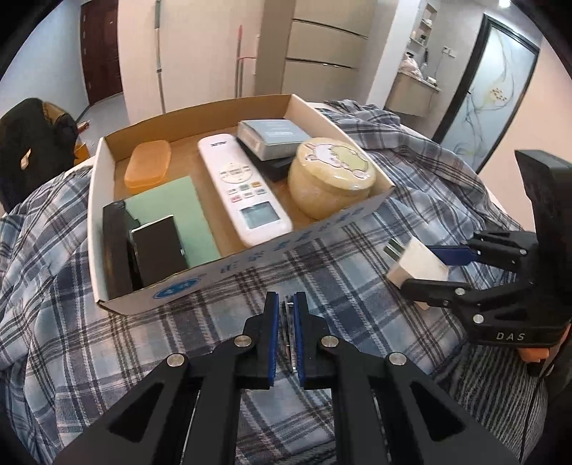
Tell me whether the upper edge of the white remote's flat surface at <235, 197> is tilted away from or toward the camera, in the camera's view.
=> Away from the camera
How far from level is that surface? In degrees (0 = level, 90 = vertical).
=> 4°
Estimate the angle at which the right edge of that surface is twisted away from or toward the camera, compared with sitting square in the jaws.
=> 8° away from the camera
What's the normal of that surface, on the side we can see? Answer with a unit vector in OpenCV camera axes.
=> (0.16, -0.54, -0.82)
